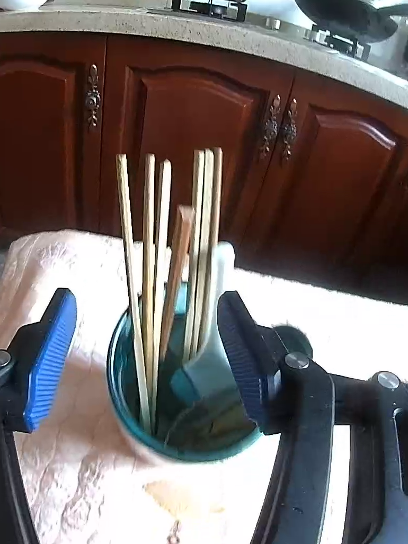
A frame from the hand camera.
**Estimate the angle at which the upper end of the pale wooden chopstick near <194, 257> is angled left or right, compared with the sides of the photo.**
3° right.

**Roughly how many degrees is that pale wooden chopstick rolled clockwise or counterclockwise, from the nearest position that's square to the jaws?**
0°.

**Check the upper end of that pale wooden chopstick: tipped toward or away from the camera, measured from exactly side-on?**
Toward.

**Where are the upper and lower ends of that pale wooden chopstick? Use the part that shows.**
<198, 150> and <186, 363>

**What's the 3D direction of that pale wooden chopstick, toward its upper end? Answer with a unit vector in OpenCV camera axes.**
x=0.06, y=-0.91, z=-0.40

